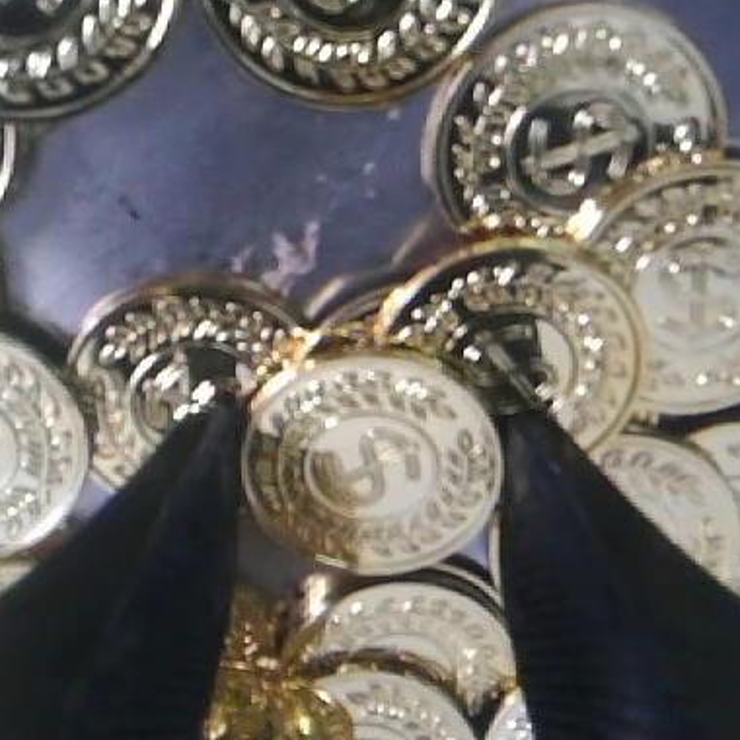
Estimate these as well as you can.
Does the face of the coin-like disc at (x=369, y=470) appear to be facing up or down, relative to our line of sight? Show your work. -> Normal (right, down, forward): (-0.02, 0.40, -0.92)
Result: Down.
